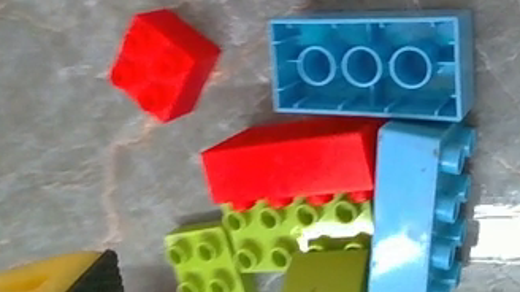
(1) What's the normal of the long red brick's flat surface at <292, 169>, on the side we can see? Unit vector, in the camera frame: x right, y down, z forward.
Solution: [-0.51, 0.34, -0.79]
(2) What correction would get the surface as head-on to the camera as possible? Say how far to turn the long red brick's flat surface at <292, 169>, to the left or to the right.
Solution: Turn it to the right by 30 degrees.
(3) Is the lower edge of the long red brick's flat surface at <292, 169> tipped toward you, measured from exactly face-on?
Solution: No.
